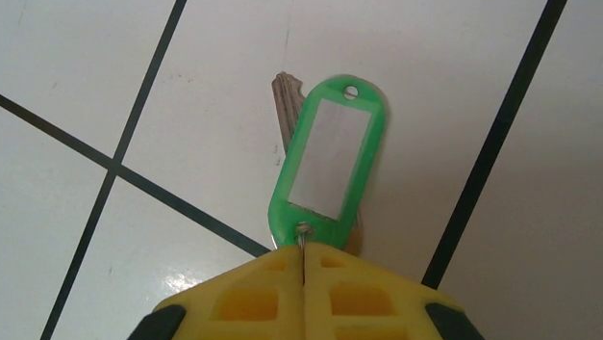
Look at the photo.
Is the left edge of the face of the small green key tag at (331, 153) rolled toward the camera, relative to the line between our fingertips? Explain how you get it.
Normal (right, down, forward): (-0.29, 0.04, -0.96)
Line between the fingertips: (1.00, -0.02, 0.00)
Result: No.

